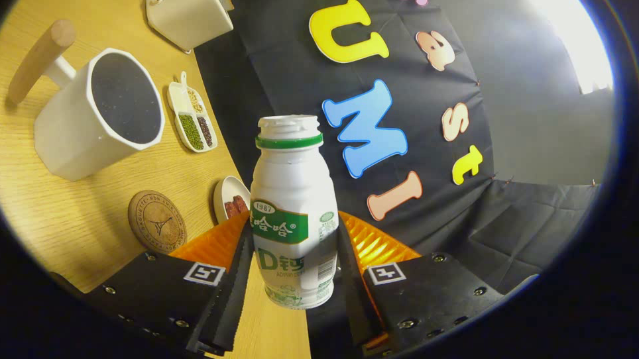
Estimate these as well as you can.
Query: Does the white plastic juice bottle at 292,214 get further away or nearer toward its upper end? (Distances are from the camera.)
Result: Nearer.
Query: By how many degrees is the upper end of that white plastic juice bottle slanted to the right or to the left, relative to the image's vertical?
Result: To the left by 4 deg.
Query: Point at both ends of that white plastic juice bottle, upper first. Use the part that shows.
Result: 287,115 and 299,309
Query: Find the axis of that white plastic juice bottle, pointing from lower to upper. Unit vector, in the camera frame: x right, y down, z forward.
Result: [-0.03, -0.97, -0.24]
